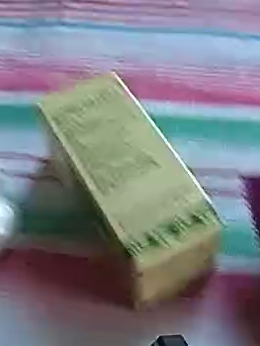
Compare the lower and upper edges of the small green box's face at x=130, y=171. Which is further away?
Upper
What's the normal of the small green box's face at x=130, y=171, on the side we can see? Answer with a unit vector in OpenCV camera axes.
(0.00, -0.56, -0.83)
